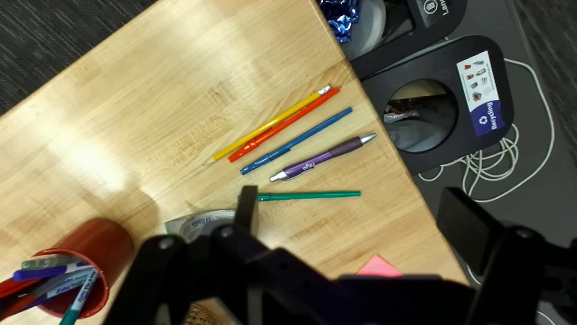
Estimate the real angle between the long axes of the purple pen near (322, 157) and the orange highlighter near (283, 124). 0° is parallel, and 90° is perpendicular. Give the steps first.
Ends: right (375, 133); left (270, 181)
Axis, left to right (right, down, forward): [0.90, -0.42, -0.13]
Other ends: right (339, 89); left (228, 160)
Other axis, left to right: [0.84, -0.52, -0.13]
Result: 7°
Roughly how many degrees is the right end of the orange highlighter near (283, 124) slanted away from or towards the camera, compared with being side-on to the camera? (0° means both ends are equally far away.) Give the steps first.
Ends: right (339, 89); left (228, 160)
Axis, left to right (right, down, forward): [0.84, -0.52, -0.13]
Result: towards by 5°
